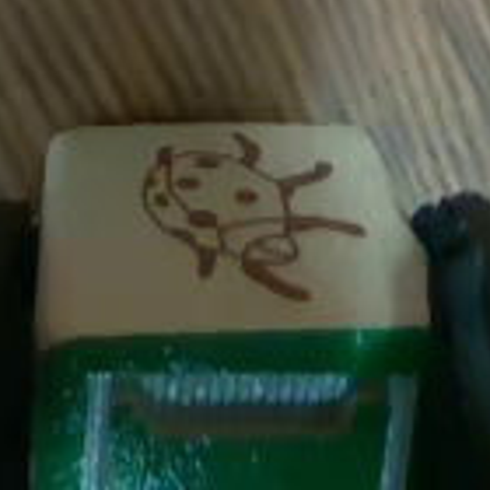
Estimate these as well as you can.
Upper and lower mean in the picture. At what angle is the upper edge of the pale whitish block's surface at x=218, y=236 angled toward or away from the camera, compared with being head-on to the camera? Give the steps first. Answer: Normal (right, down, forward): (0.06, -0.79, -0.61)
Result: Away by 53 degrees
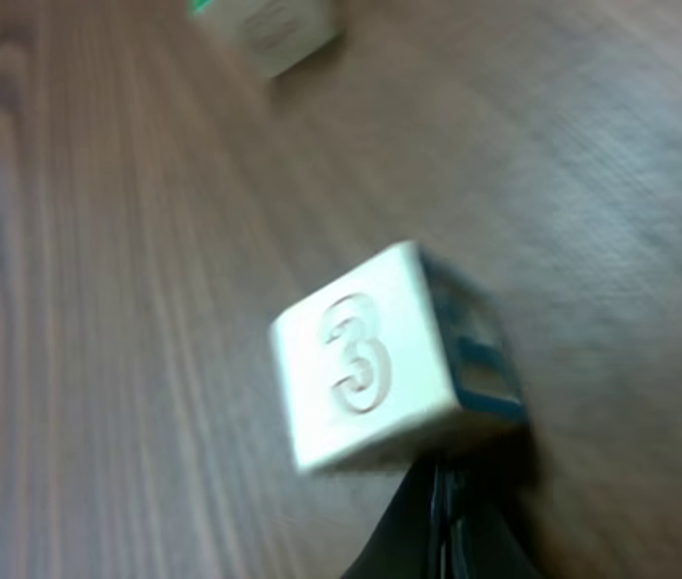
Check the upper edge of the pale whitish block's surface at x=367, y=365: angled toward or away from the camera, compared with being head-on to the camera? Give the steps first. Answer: Normal (right, down, forward): (-0.60, -0.32, -0.73)
Result: Away
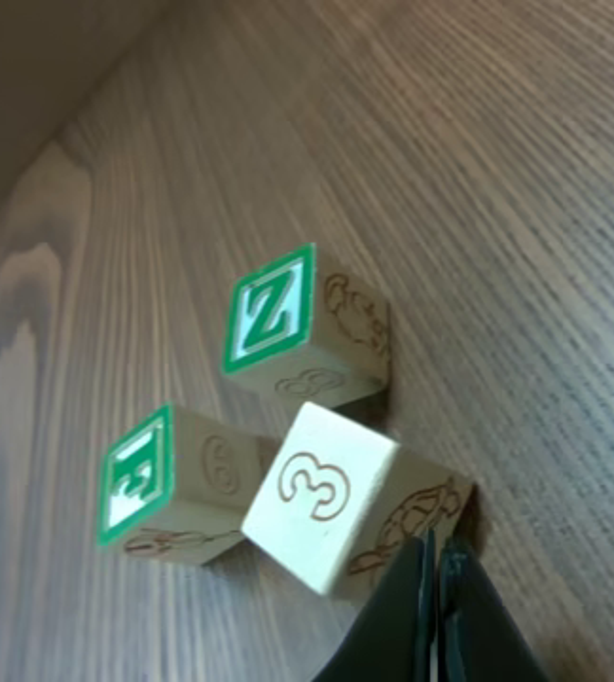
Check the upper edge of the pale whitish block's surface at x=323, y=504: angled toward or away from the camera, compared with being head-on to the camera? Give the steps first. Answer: Normal (right, down, forward): (-0.68, -0.42, -0.60)
Result: Away
